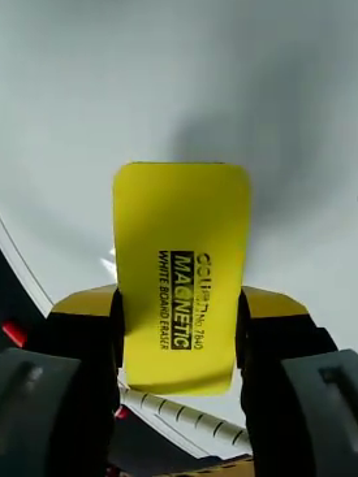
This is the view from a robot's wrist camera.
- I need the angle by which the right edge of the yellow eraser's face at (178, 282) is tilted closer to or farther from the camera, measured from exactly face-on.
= 2° closer
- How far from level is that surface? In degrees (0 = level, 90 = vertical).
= 3°
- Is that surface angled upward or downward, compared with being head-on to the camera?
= Down
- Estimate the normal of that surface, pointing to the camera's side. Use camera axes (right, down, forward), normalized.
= (-0.03, 0.27, -0.96)
